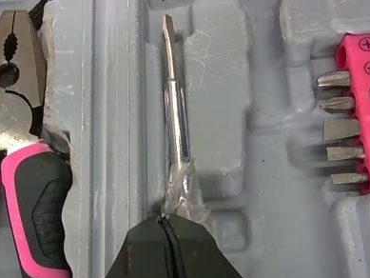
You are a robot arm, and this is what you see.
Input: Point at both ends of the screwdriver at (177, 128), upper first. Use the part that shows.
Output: (169, 14) and (183, 232)
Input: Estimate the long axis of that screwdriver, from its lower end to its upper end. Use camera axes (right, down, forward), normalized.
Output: (-0.07, -0.89, 0.45)
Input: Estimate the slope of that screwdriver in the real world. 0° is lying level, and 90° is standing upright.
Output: 4°
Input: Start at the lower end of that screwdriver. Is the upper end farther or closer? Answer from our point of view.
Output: farther
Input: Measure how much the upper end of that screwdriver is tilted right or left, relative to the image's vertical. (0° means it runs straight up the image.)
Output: 4° left
